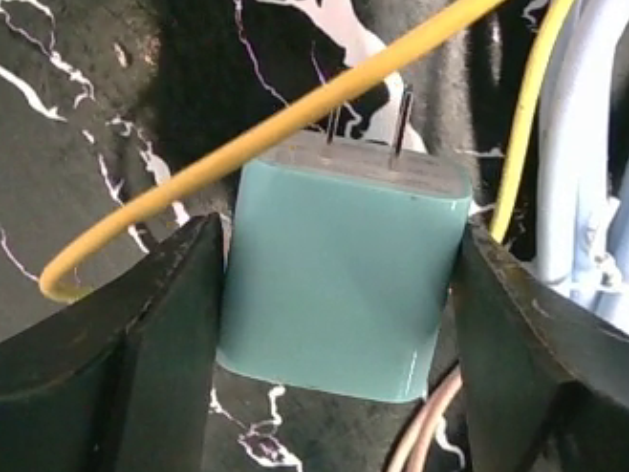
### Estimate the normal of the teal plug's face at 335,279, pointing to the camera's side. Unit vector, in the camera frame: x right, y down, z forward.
[-0.07, 0.33, -0.94]

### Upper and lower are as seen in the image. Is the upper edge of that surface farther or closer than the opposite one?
Closer.

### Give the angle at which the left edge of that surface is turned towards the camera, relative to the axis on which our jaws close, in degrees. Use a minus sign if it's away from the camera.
-1

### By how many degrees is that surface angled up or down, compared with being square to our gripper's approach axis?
38° up.

